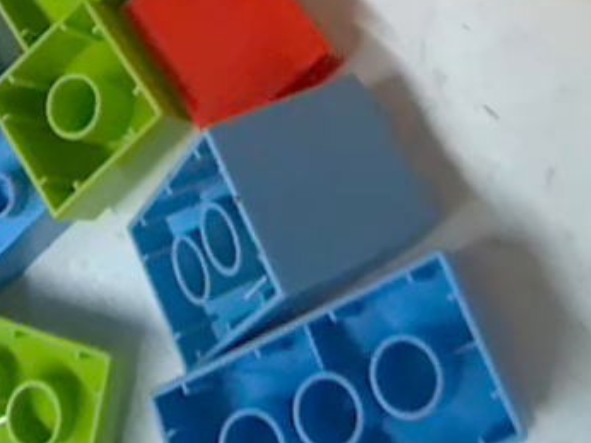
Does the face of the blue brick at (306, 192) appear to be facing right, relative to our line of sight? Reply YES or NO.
YES
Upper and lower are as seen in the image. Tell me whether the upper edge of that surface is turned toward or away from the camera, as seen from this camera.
away
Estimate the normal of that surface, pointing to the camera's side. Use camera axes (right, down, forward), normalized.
x=0.45, y=-0.36, z=-0.81
